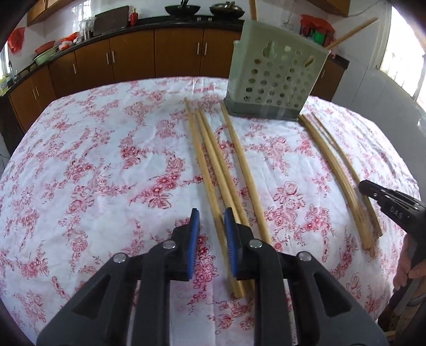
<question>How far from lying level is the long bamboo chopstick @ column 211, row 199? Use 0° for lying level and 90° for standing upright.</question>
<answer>0°.</answer>
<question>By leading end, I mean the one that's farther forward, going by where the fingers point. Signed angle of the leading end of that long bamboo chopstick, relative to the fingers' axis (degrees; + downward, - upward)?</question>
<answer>-39</answer>
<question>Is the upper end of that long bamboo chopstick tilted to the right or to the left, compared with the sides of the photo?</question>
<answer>Left.</answer>
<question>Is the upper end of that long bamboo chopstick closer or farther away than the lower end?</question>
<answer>Farther away.</answer>
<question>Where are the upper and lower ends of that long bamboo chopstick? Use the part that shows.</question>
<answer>column 186, row 98 and column 237, row 298</answer>
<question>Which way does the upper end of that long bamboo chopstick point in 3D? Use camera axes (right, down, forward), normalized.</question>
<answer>x=-0.23, y=-0.79, z=0.57</answer>
